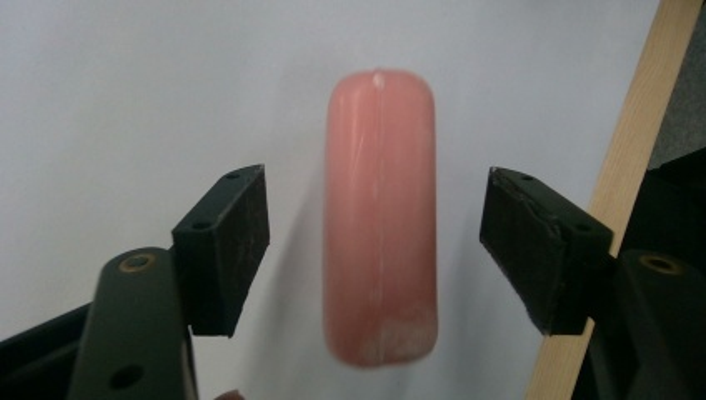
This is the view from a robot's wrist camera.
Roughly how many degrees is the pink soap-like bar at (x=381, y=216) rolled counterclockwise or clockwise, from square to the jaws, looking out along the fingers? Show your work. Ends: upper (x=385, y=70); lower (x=377, y=367)
Axis, lower to upper (right, down, forward): [0.04, -0.99, 0.10]
Fingers: [0.00, -0.30, 0.95]
Result: 2 degrees CW
